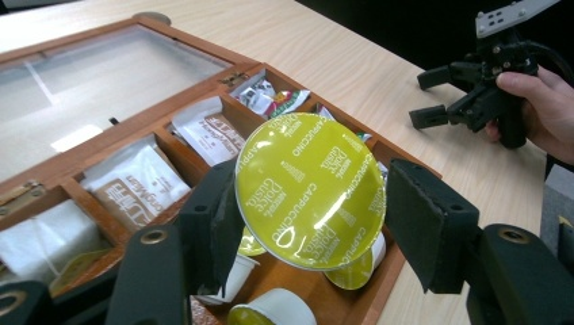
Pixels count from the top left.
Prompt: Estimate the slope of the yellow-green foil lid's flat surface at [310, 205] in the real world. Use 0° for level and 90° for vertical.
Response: 25°

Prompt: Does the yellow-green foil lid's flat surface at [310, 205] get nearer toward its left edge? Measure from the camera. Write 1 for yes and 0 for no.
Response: 1

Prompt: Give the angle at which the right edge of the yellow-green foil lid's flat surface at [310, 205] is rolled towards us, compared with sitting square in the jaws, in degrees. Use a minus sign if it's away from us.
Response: -7

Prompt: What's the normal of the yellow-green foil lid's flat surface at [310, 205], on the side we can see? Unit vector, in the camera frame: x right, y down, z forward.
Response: x=0.13, y=-0.27, z=-0.95

